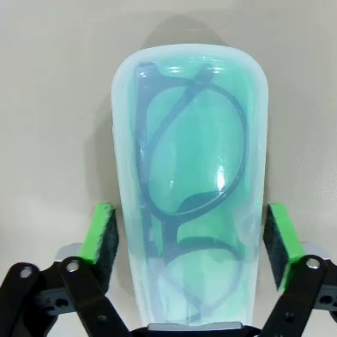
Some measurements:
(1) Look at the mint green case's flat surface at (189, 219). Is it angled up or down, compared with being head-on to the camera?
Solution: Down.
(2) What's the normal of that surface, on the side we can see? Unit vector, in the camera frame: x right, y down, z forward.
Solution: [-0.05, 0.34, -0.94]
